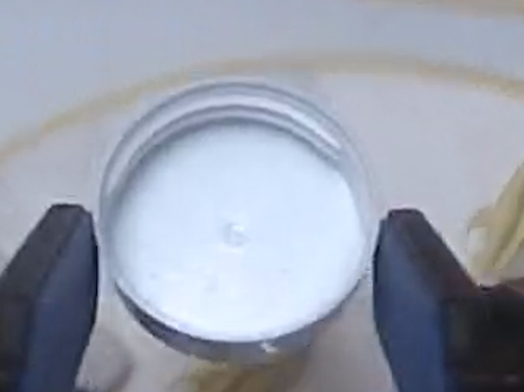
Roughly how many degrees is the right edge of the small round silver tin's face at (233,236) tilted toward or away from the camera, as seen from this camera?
1 deg away
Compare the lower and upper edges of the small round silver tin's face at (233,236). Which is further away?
upper
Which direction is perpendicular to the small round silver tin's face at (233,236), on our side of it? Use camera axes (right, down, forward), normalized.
[0.04, -0.34, -0.94]
